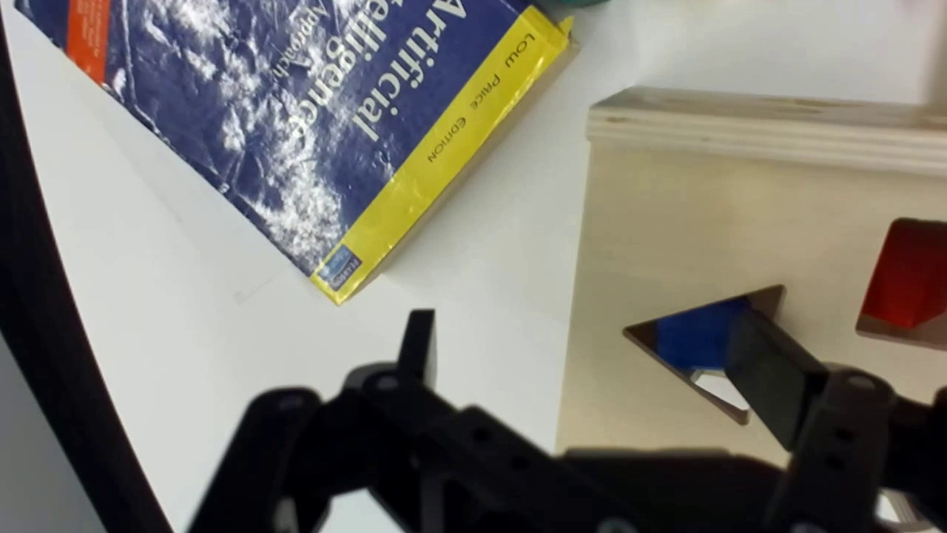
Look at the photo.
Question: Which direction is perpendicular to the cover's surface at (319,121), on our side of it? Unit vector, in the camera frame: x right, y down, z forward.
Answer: x=-0.28, y=0.32, z=-0.90

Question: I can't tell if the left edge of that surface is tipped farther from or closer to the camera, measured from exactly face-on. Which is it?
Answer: farther

